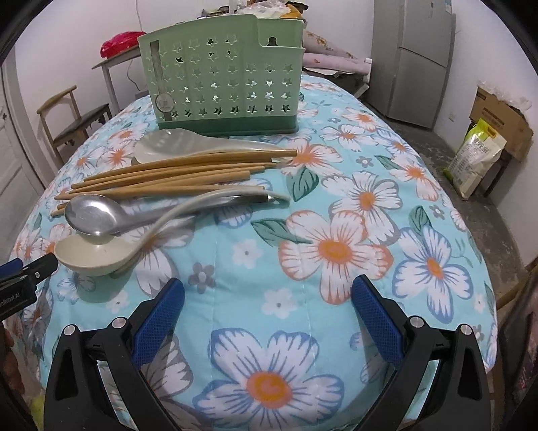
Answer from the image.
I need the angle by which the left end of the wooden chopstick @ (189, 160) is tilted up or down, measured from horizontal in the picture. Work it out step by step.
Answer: Ends: left (84, 179); right (297, 155)
Result: 6 degrees down
